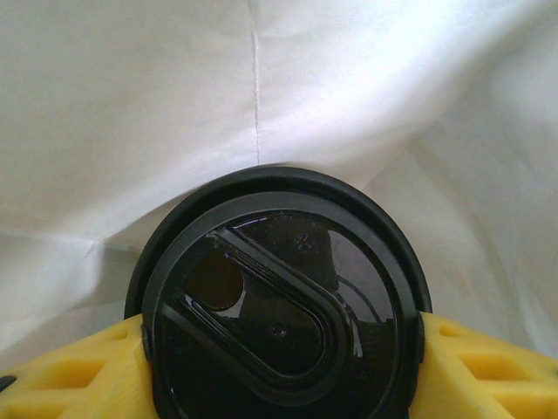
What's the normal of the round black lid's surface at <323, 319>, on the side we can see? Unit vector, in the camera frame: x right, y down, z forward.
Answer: [0.07, -0.24, -0.97]
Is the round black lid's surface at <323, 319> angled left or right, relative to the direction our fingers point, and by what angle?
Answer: 7 degrees right.
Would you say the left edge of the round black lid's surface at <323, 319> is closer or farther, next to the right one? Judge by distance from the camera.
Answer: Closer.
